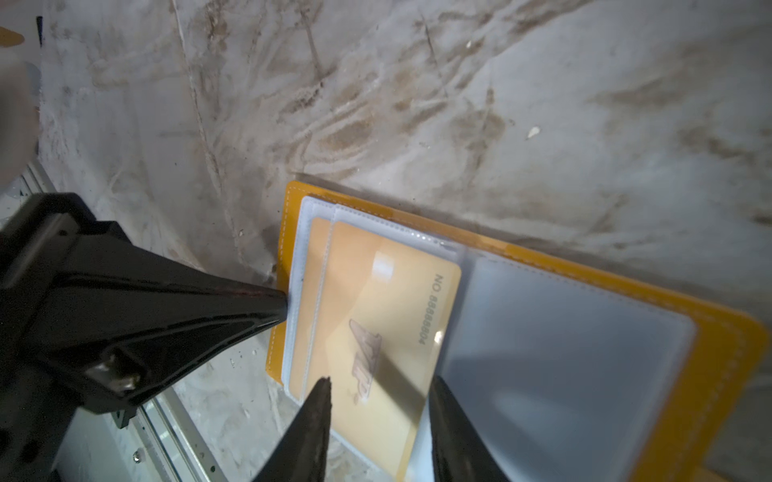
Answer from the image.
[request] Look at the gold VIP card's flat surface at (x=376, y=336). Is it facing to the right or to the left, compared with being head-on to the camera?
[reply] Left
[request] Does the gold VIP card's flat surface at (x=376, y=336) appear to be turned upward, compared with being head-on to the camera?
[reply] No
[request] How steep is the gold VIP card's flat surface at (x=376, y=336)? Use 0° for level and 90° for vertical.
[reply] 1°
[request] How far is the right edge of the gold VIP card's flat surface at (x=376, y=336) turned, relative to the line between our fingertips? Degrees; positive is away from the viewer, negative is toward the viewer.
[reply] -29
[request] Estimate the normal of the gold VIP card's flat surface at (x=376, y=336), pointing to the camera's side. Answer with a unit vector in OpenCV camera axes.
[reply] x=-0.46, y=0.08, z=-0.88
